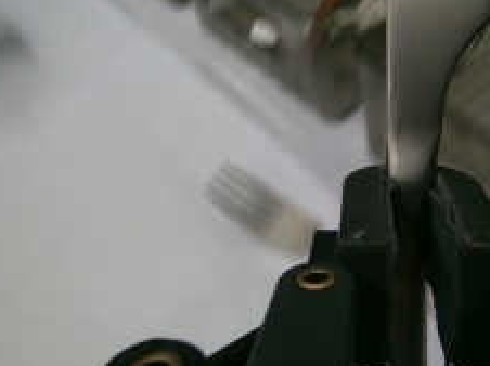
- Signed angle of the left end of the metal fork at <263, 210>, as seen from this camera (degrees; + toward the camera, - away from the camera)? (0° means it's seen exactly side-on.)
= -31
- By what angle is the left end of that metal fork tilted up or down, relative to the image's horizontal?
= Up by 32 degrees
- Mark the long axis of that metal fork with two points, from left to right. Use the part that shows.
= <210, 177> and <314, 243>
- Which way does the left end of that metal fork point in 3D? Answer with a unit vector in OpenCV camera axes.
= (-0.70, -0.44, 0.56)
